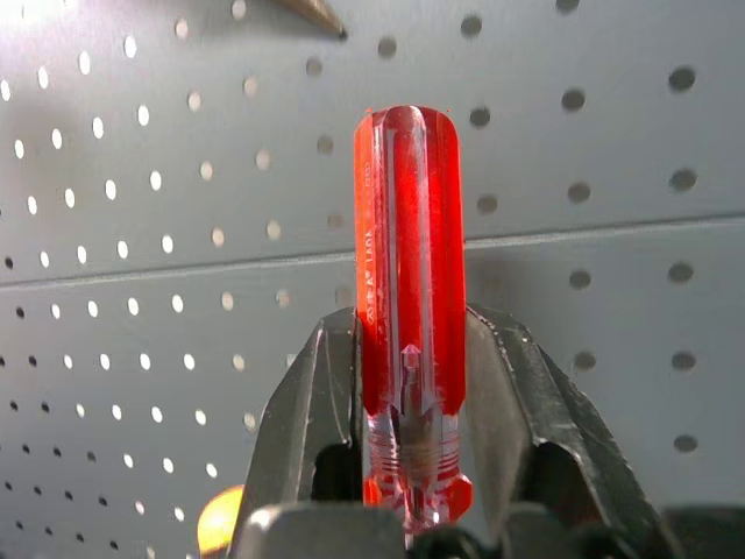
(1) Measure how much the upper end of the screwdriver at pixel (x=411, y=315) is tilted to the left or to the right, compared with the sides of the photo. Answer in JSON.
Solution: {"direction": "left", "degrees": 2}
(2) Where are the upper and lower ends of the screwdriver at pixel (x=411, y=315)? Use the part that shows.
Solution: (x=405, y=105) and (x=417, y=539)
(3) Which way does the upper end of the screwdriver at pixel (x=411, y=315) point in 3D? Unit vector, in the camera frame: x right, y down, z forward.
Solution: (-0.03, -1.00, 0.02)
